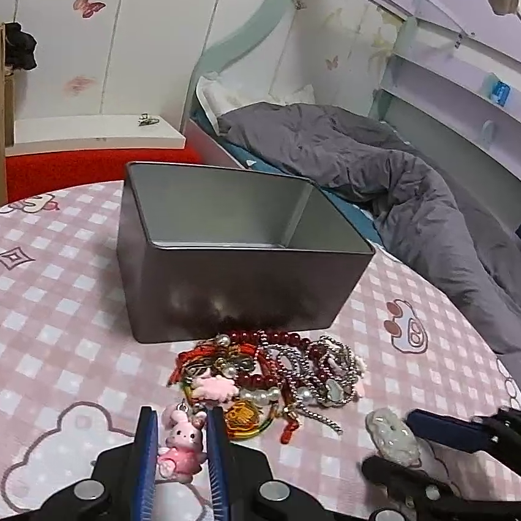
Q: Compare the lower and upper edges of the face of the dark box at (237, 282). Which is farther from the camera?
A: the lower edge
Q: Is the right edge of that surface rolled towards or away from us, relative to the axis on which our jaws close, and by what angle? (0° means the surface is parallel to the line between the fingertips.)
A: away from us by 14 degrees
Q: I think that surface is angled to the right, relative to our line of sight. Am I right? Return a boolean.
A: true
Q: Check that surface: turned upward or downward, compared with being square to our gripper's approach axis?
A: downward
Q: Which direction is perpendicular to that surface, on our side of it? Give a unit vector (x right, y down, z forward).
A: (0.37, 0.64, -0.67)
